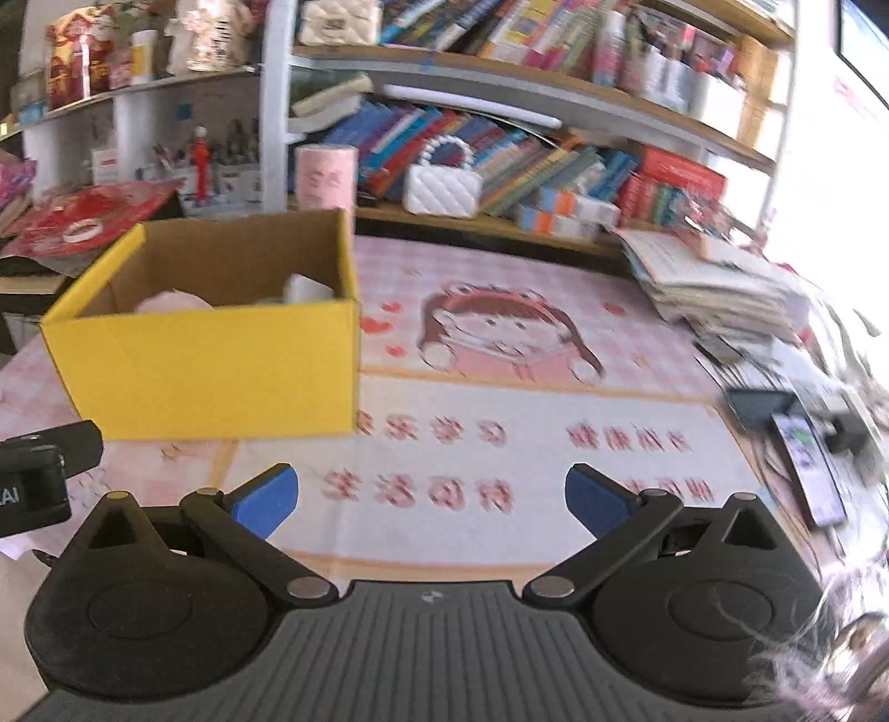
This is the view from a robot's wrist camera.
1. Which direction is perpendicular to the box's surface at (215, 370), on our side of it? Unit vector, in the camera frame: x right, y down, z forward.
[0.25, 0.60, -0.76]
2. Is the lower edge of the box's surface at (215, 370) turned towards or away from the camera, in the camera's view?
Away
